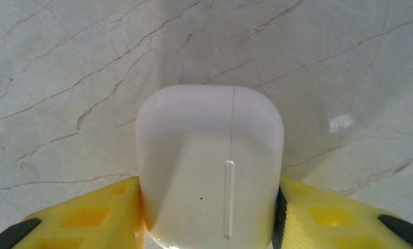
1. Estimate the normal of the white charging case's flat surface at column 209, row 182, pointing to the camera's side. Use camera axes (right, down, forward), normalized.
x=-0.13, y=0.38, z=-0.92
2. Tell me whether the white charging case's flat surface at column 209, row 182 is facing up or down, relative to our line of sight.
Down
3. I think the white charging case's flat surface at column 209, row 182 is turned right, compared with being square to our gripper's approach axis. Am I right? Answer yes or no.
No
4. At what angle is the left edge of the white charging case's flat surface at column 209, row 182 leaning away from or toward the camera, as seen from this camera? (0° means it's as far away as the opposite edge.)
9° away from the camera
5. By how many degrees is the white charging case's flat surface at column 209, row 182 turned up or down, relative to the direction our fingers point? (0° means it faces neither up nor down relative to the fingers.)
11° up
